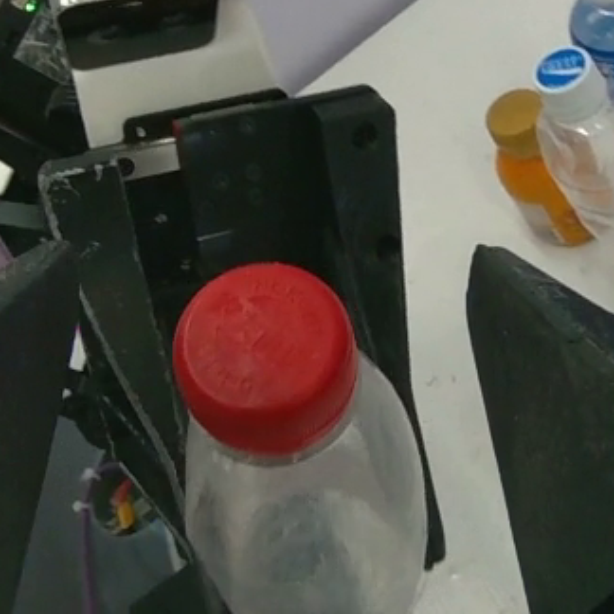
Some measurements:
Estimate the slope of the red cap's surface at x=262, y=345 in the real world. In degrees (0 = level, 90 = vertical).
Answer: 29 degrees
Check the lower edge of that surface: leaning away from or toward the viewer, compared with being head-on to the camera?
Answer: toward
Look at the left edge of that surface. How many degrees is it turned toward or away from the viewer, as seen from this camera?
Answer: away by 7 degrees
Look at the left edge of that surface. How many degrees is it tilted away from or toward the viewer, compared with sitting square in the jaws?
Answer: away by 5 degrees
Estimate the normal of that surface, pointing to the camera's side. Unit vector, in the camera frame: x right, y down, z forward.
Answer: (-0.06, -0.35, -0.93)
